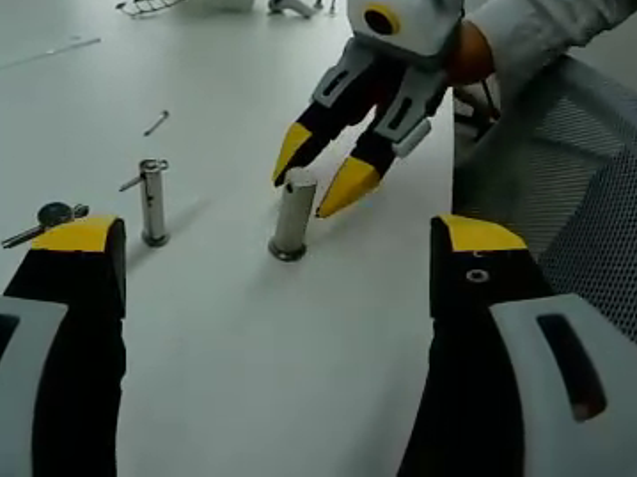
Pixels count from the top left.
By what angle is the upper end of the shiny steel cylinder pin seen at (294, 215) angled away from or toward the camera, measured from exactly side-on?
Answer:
42 degrees toward the camera
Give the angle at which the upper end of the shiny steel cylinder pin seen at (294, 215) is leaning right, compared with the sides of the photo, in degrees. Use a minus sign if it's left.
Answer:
13
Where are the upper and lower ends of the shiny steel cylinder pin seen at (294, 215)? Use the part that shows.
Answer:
(304, 168) and (283, 260)
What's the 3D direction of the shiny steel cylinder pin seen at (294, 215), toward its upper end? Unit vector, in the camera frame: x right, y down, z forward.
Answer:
(0.19, -0.70, -0.69)
